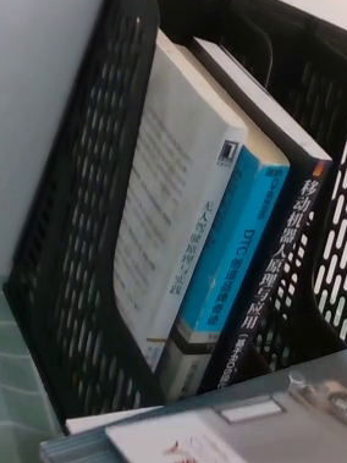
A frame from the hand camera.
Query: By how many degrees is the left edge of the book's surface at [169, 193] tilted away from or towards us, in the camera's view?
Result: 64° away from us
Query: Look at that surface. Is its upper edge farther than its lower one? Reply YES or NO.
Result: YES
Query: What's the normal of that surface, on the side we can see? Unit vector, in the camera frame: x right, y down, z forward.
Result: [-0.89, -0.12, -0.44]
